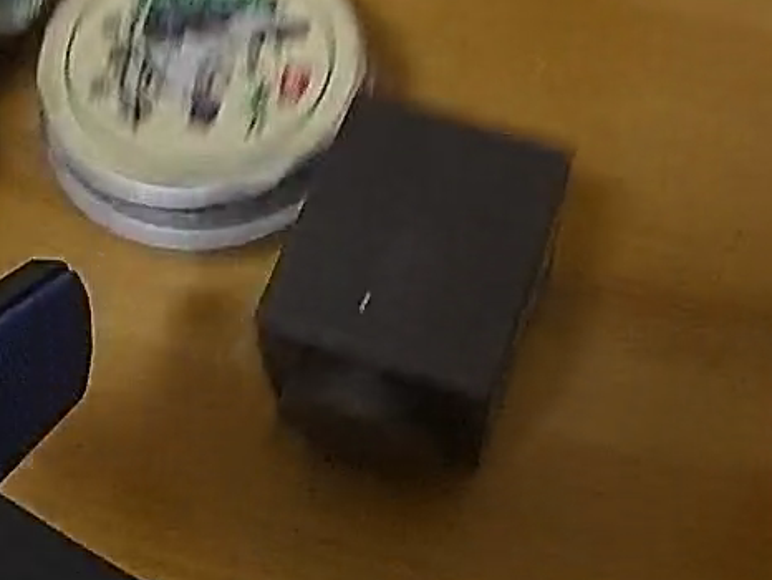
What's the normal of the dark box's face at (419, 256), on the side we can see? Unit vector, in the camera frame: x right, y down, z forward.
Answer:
[0.04, -0.42, -0.91]
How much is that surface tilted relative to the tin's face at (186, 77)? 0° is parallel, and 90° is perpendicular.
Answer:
3 deg
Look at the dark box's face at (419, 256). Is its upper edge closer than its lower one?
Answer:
No
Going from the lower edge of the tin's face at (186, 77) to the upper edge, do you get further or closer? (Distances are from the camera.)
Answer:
Further
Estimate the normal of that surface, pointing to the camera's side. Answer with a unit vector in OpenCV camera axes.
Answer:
[-0.01, -0.44, -0.90]
